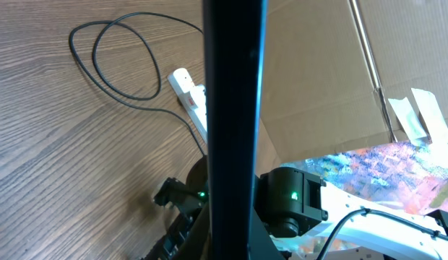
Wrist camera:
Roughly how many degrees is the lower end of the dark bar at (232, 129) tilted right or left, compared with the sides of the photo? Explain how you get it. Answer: Ends: lower (232, 259); upper (233, 0)
Result: 0°
